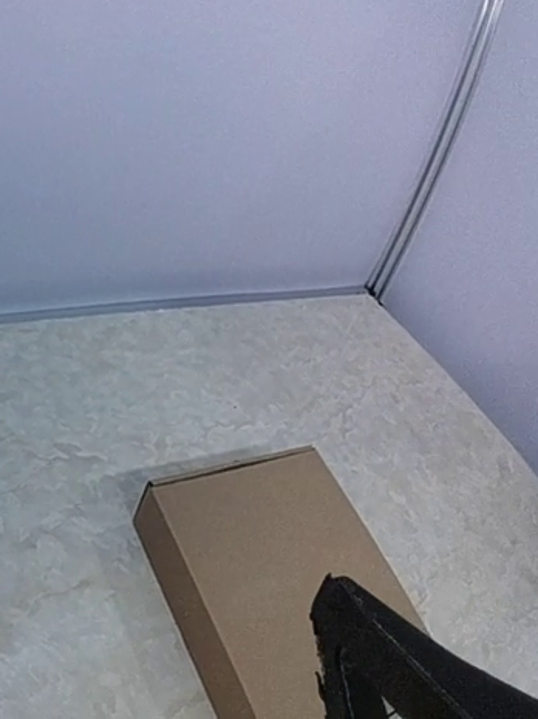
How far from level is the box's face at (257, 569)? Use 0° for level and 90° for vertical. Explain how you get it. Normal (right, down, forward): x=0.37, y=-0.72, z=-0.58
Up: x=0.37, y=-0.74, z=-0.56
Result: 2°
